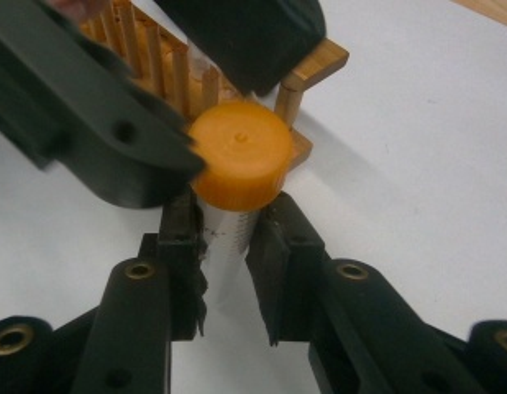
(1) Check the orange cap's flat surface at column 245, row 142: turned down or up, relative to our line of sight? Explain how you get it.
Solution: Normal (right, down, forward): [0.15, -0.45, -0.88]
Result: up
